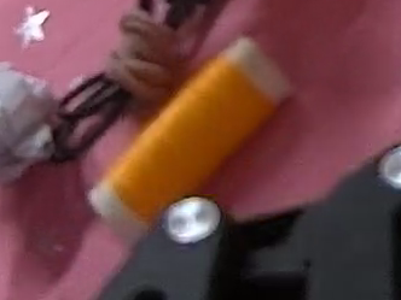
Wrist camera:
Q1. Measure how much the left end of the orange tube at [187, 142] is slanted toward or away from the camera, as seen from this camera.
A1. 6 degrees away

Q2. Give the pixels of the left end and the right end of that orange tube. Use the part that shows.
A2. [105, 223] and [272, 61]

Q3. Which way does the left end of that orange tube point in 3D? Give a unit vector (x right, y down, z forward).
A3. (-0.73, 0.67, 0.10)

